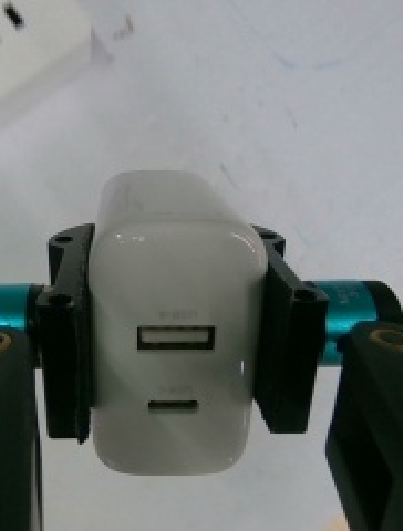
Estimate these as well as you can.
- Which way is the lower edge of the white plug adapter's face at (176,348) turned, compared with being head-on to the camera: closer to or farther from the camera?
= farther from the camera
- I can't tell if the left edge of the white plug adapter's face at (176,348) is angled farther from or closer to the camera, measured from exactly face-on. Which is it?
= closer to the camera
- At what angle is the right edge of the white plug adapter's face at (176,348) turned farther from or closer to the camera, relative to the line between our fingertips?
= 0 deg
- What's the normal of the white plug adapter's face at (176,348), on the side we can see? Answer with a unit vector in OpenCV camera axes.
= x=0.18, y=0.26, z=-0.95
